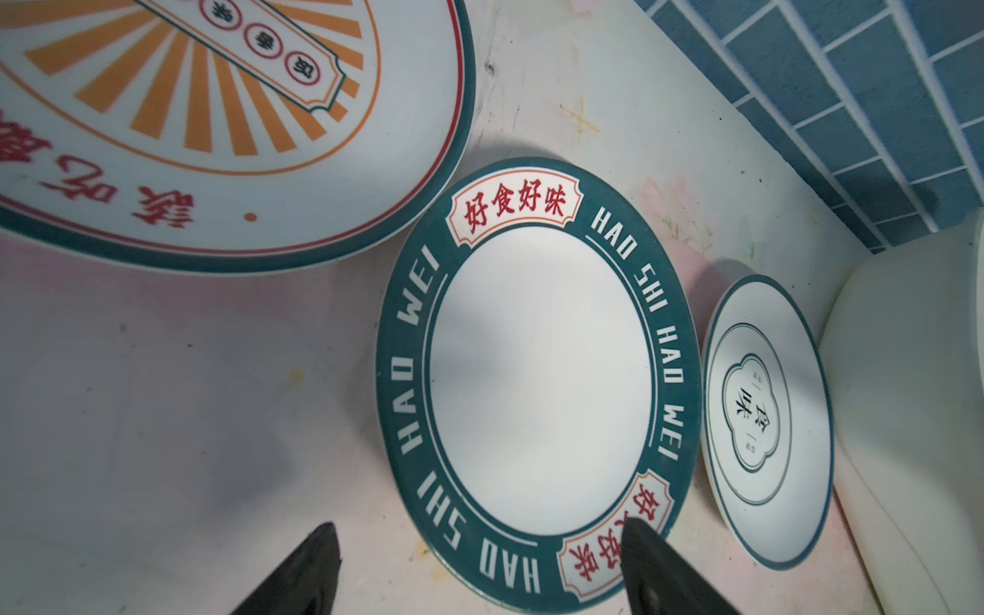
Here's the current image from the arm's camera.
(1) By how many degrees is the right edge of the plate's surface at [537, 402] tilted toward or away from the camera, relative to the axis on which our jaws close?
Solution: Away from the camera by 28°.
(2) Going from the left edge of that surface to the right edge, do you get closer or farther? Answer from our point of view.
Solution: Farther.
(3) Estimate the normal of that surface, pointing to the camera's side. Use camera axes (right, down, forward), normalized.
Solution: (0.50, -0.17, -0.85)
